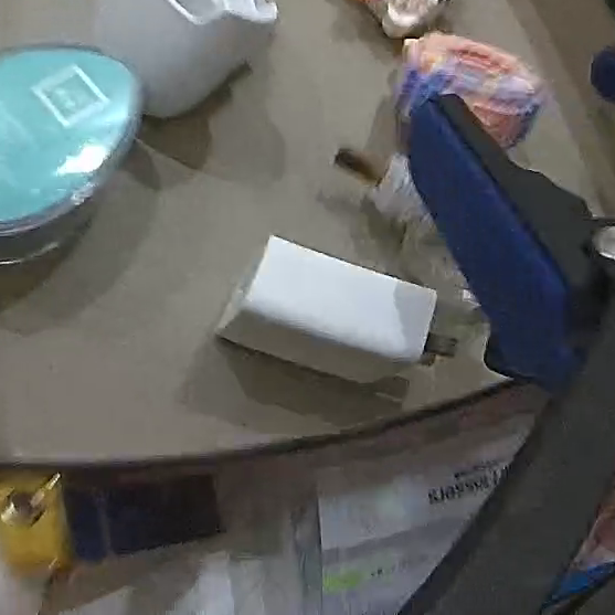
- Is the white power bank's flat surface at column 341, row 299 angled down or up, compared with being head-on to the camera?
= up
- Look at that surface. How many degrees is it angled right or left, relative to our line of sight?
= 21° right
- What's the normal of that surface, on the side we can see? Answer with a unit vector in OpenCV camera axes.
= (0.31, -0.25, -0.92)
